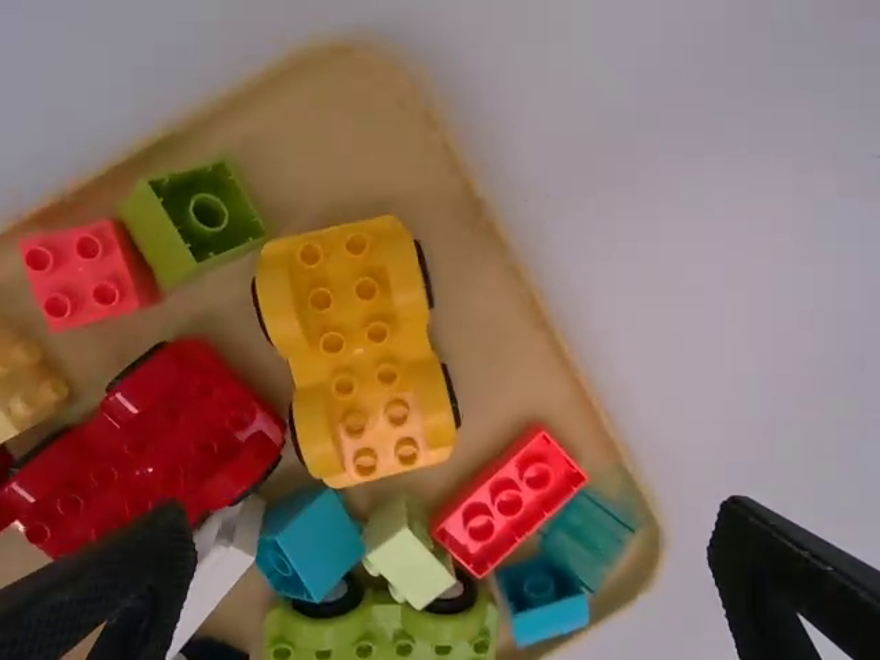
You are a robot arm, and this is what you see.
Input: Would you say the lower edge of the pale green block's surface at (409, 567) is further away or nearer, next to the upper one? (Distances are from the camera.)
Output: Further away
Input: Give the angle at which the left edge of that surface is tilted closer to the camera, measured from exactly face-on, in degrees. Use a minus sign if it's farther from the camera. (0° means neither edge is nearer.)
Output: 3
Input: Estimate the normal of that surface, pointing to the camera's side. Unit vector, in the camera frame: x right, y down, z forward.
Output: x=0.09, y=0.13, z=-0.99
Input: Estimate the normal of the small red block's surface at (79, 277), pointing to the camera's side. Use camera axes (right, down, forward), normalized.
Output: x=0.08, y=0.16, z=-0.98
